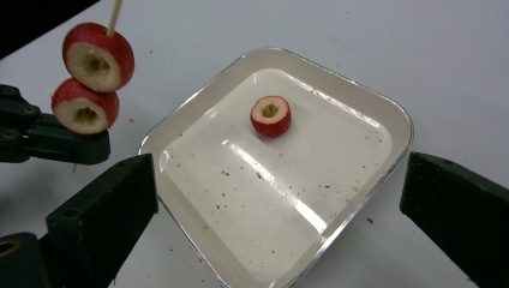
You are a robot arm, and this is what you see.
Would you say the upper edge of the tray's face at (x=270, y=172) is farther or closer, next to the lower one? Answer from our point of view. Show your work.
Normal (right, down, forward): [-0.24, -0.53, -0.82]
Result: Farther.

